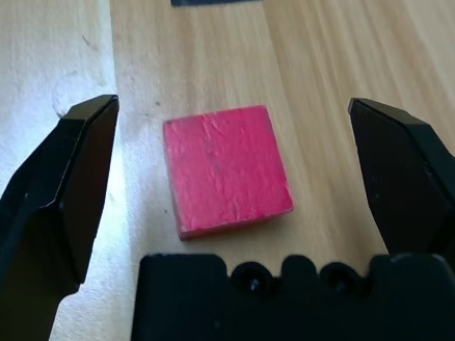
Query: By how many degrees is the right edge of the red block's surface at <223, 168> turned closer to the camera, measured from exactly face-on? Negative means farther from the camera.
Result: -7
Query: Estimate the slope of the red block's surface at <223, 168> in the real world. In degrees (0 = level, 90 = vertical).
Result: 1 degree
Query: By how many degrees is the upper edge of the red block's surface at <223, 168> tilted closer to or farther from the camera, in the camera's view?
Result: Farther by 15 degrees
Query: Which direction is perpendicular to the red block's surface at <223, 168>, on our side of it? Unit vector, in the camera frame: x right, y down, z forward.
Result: x=0.12, y=-0.25, z=-0.96
